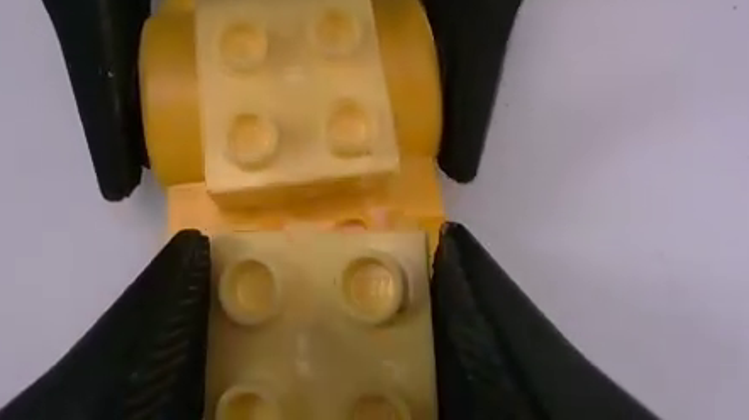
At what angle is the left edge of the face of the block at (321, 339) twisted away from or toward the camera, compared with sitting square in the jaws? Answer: away from the camera by 4°
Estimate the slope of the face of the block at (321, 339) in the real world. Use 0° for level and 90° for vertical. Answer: 7°
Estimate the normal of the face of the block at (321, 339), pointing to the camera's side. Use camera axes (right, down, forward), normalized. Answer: x=0.00, y=-0.07, z=-1.00
